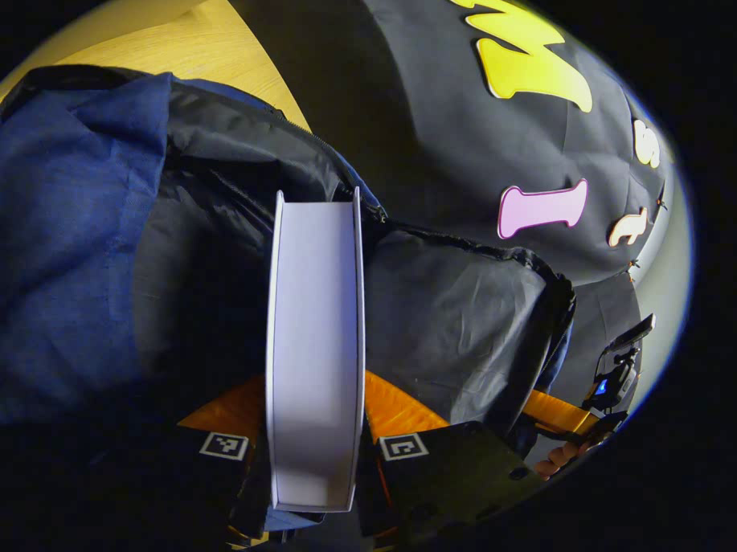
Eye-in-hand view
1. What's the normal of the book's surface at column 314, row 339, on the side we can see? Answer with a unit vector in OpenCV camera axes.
(0.15, -0.28, -0.95)
